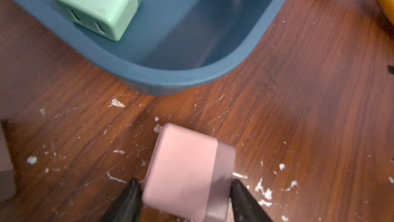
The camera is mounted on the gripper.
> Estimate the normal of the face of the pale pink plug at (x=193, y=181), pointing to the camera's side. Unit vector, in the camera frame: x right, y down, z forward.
x=0.21, y=-0.10, z=-0.97
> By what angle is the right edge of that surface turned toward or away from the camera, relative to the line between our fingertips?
Away by 7°.
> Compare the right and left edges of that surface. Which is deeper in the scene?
Right.
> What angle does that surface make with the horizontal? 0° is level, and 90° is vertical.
6°.
